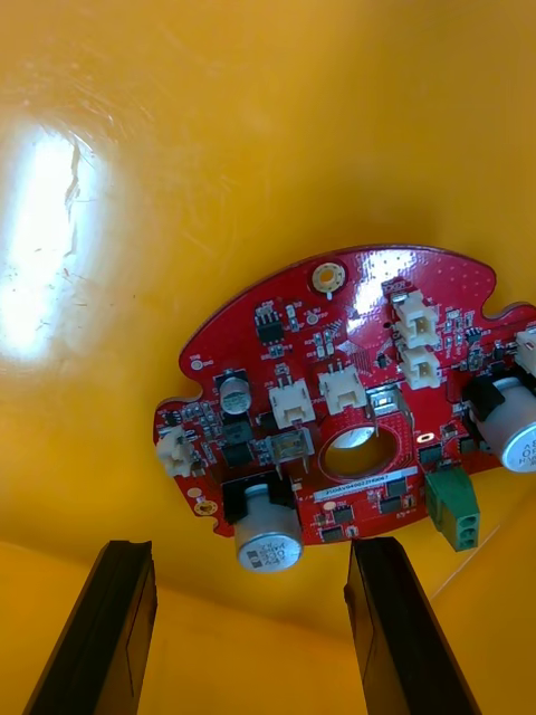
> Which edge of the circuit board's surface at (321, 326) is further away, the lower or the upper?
the lower edge
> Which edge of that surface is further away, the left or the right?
the right edge
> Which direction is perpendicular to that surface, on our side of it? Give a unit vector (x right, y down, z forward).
[0.13, 0.55, -0.82]
